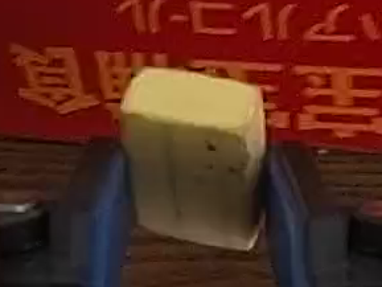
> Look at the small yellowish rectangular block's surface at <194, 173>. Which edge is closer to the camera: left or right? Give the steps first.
Normal (right, down, forward): x=-0.33, y=0.56, z=-0.76
Result: right
